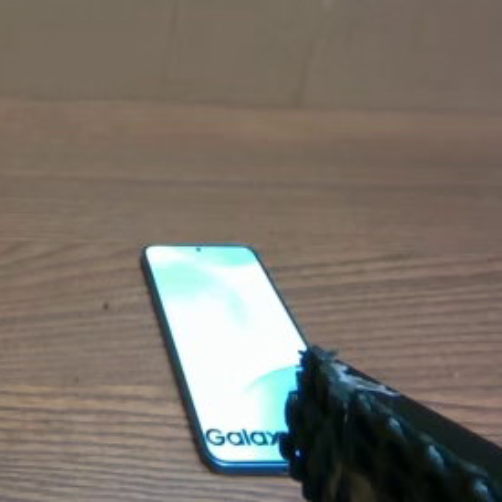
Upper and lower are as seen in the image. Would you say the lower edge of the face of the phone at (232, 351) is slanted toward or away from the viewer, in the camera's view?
toward the viewer
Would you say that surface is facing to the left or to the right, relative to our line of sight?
to the right
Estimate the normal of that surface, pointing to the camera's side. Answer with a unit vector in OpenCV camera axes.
[0.24, -0.79, -0.57]
